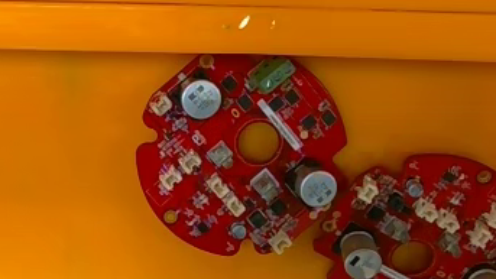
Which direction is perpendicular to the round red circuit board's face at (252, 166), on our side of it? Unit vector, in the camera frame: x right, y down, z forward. (0.22, 0.22, -0.95)
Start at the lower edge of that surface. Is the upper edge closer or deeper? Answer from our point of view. Closer
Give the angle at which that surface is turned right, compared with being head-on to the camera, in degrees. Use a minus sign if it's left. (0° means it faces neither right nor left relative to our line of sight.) 14
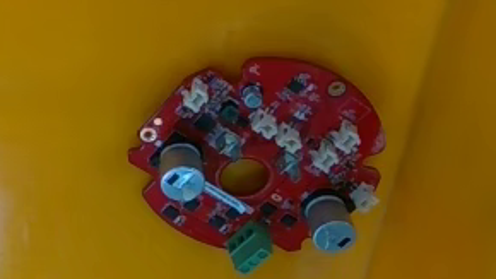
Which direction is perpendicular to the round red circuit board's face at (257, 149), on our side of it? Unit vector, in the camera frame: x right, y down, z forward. (0.14, 0.60, -0.79)
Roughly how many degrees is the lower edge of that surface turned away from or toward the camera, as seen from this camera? 38° away from the camera
